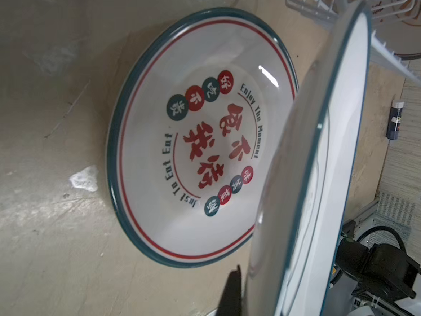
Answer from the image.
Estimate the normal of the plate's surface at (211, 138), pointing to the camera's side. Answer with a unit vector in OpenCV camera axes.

(0.61, 0.28, -0.74)

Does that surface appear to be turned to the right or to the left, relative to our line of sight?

right

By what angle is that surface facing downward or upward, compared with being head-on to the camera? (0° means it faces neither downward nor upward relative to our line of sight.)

17 deg down

